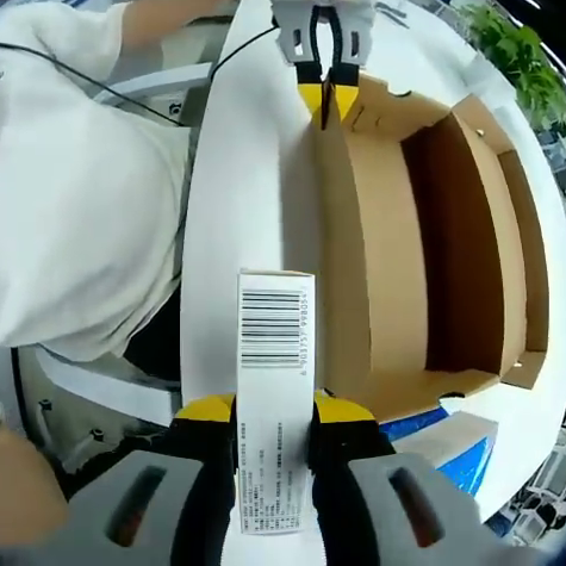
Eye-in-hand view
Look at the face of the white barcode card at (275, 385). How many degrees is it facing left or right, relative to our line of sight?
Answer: Right by 8°
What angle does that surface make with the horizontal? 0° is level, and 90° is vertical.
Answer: 4°
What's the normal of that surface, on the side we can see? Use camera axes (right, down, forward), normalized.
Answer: (0.17, -0.20, -0.97)
